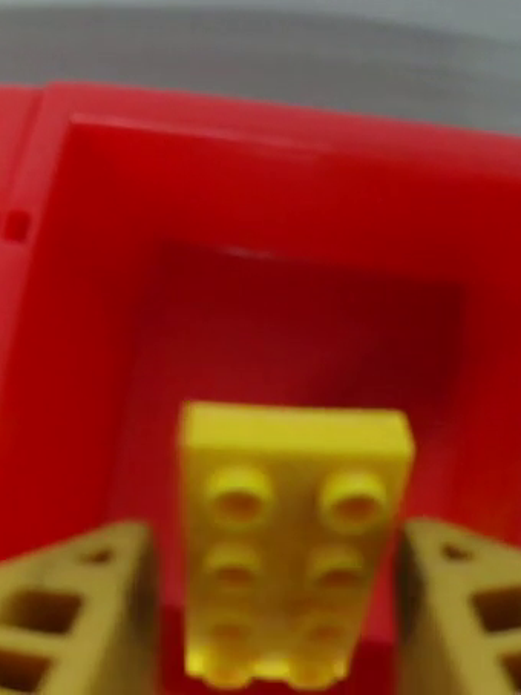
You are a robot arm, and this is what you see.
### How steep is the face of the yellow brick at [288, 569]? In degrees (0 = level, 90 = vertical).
42°

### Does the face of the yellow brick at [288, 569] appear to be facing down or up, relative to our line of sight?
Down

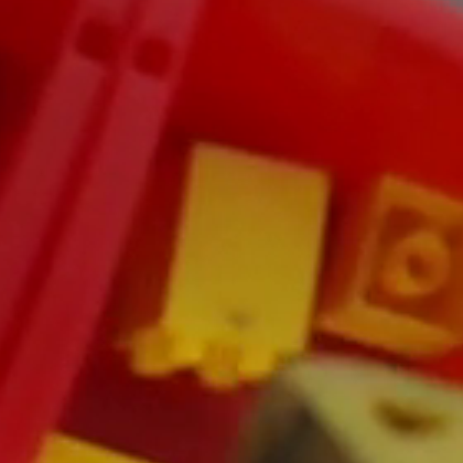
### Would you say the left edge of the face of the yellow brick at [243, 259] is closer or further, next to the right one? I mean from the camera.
Closer

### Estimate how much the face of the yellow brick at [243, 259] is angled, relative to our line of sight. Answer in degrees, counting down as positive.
-12

